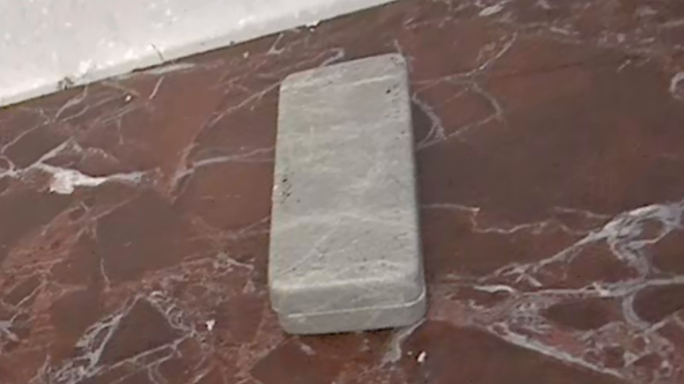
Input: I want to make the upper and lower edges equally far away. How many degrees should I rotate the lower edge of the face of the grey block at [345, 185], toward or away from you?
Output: turn it away from me by 49 deg
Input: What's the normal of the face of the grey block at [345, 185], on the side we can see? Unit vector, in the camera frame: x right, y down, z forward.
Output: (-0.12, -0.74, -0.66)
